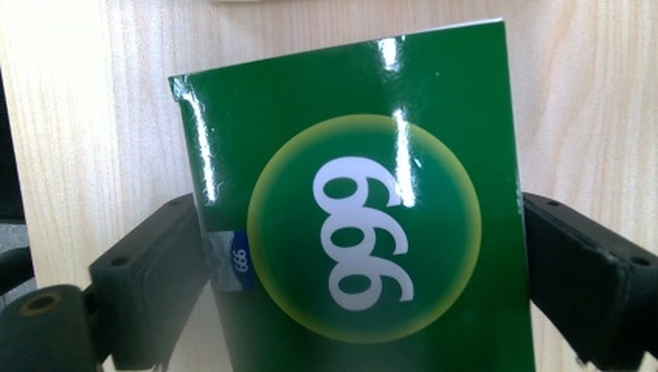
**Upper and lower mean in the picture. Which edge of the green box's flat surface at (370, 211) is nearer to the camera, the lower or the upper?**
upper

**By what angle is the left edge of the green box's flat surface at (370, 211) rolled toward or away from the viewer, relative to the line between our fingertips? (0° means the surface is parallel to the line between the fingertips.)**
away by 4 degrees

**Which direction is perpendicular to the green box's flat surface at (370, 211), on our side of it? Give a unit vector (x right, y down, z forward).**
[-0.07, 0.16, -0.99]

